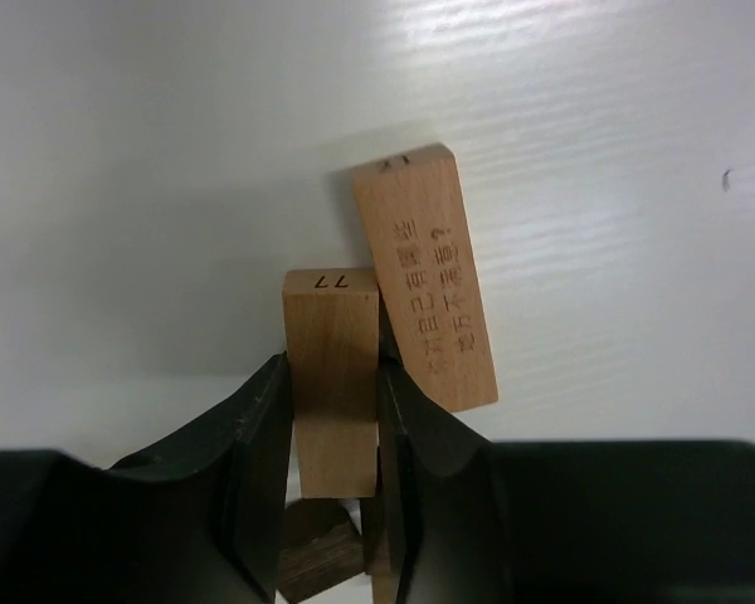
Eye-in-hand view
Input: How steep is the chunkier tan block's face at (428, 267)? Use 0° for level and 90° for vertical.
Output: 4 degrees
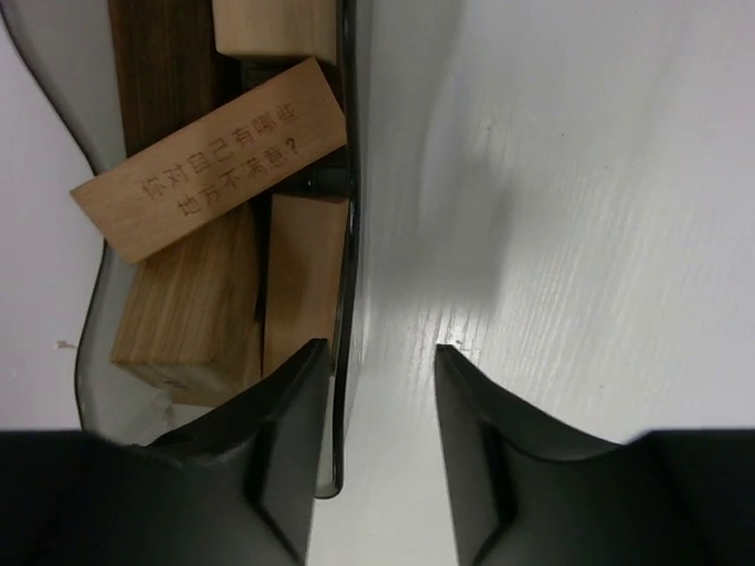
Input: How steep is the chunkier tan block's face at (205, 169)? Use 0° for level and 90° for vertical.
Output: 16 degrees
